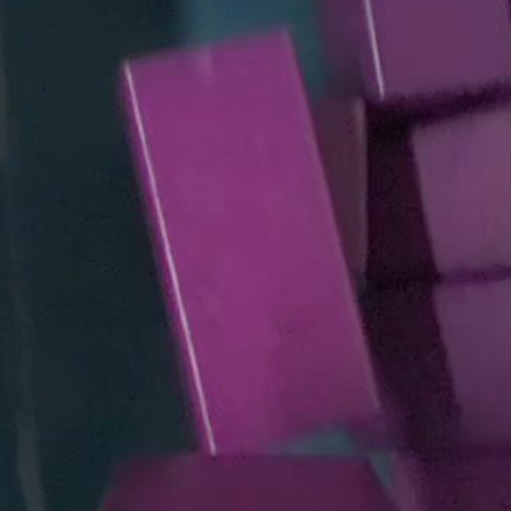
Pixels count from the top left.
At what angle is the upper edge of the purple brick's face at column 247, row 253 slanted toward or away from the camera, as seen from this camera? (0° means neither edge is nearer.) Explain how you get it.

Normal (right, down, forward): x=0.19, y=-0.04, z=-0.98
Result: Away by 3 deg.

